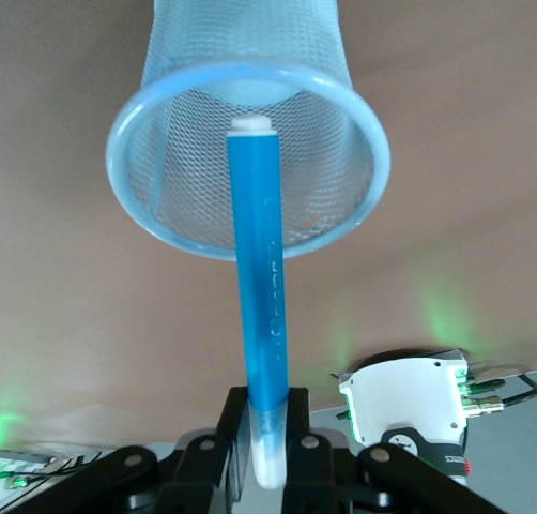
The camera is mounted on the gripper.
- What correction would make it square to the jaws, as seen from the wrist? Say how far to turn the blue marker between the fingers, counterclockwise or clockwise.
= 0 deg
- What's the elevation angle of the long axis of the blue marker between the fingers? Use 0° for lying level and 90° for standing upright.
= 38 deg
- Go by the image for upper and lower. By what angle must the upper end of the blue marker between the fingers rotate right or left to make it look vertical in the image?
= turn it right by 3 deg
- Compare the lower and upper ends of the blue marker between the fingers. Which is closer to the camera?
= upper
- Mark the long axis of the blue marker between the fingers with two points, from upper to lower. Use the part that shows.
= (253, 116) and (271, 489)
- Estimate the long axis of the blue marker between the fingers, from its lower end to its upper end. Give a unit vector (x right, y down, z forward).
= (-0.04, -0.95, -0.32)
